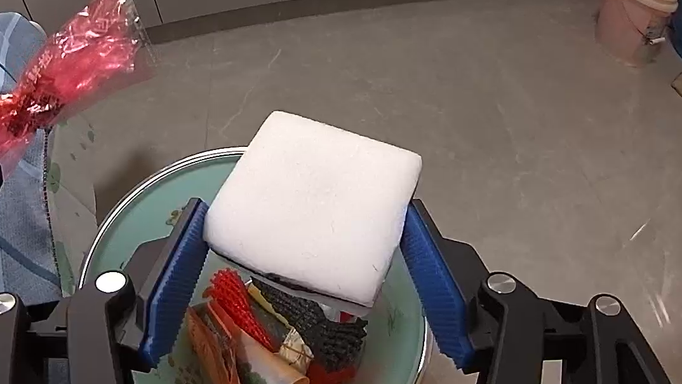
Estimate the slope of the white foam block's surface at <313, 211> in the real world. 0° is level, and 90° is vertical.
7 degrees
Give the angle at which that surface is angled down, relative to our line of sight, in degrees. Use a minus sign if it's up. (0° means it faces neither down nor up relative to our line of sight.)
-25
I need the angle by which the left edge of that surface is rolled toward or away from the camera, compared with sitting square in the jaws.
4 degrees away
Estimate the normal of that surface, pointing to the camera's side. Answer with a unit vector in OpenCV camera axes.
(0.02, -0.46, -0.89)
